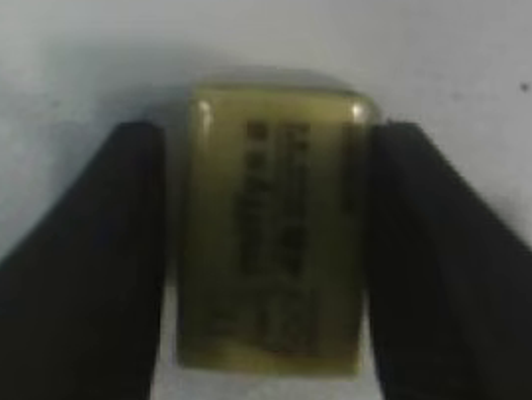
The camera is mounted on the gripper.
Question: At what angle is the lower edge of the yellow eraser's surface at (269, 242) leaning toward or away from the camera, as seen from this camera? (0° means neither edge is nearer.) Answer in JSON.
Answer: {"direction": "away", "degrees": 15}

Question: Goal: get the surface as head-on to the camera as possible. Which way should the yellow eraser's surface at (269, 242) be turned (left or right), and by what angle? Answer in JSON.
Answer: {"turn": "right", "degrees": 2}

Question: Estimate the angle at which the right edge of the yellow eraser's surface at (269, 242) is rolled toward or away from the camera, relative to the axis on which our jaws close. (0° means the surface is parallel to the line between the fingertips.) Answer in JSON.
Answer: {"direction": "toward", "degrees": 3}

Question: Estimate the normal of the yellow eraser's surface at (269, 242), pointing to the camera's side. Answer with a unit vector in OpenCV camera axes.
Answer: (-0.04, 0.22, -0.97)

